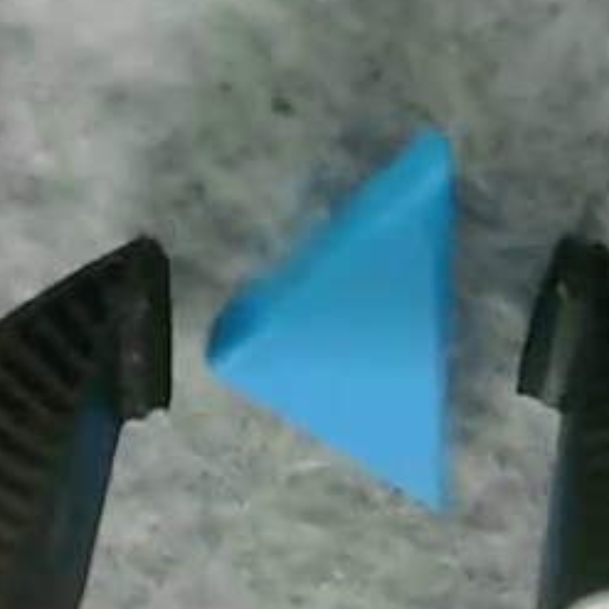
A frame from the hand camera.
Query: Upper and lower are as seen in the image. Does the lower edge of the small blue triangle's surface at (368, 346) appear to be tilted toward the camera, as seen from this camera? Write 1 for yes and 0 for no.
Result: 0
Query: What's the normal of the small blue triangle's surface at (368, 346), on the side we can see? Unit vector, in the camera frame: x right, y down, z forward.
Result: [-0.01, 0.66, -0.75]
